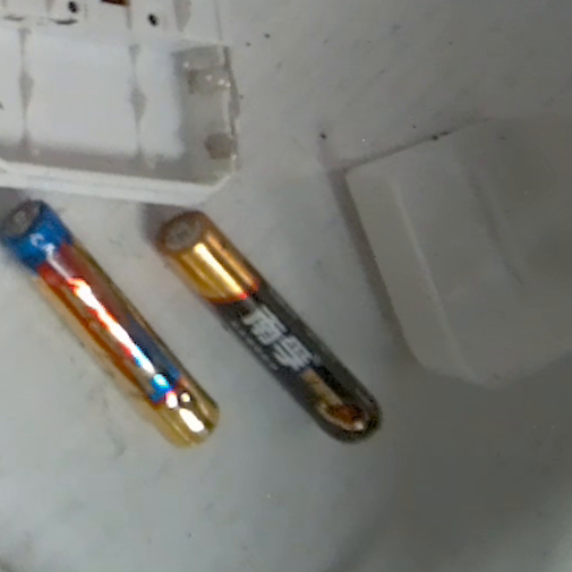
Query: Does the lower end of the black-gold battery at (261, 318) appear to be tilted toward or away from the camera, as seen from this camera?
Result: Away.
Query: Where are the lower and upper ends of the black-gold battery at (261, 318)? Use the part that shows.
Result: (370, 434) and (170, 220)
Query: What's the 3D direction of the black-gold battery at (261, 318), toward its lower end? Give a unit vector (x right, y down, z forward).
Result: (0.54, 0.63, 0.57)
